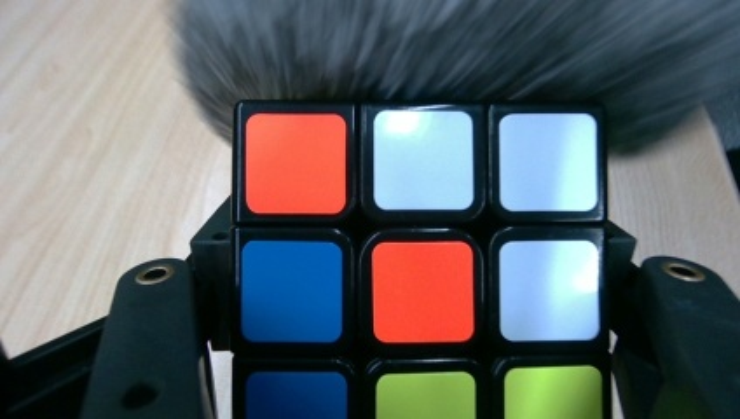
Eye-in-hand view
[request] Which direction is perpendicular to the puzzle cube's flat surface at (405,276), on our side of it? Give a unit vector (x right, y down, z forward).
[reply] x=-0.02, y=-0.02, z=-1.00
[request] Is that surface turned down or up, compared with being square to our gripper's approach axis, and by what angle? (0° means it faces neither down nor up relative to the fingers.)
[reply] Up by 18 degrees
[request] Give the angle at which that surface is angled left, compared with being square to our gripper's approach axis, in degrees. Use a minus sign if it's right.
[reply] 1
